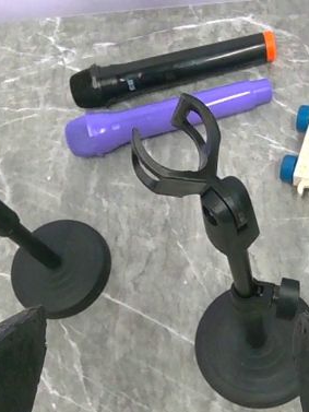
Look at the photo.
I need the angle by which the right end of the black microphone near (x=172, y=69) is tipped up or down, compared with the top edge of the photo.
Up by 14 deg.
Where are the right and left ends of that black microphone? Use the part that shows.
(x=275, y=45) and (x=71, y=94)
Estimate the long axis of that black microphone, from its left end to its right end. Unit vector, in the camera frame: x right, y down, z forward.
(0.97, -0.23, -0.07)
